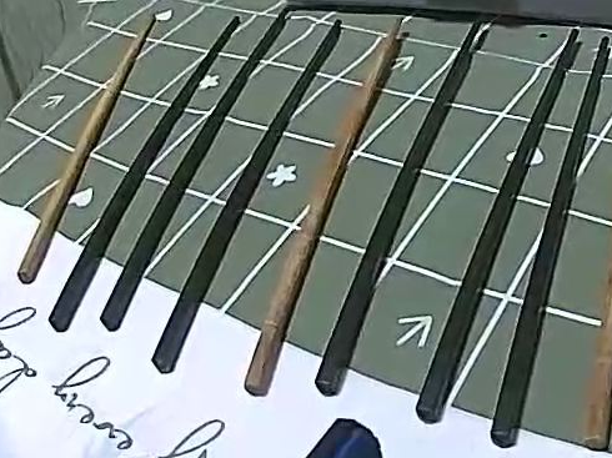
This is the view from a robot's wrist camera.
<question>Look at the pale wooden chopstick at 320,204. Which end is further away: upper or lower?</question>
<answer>The upper end.</answer>
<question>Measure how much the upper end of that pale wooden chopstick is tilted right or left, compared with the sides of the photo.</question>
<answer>22° right.</answer>
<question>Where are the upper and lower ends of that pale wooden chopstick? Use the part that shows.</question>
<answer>402,18 and 254,394</answer>
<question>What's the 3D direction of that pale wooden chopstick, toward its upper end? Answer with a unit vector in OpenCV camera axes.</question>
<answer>(0.29, -0.70, 0.65)</answer>
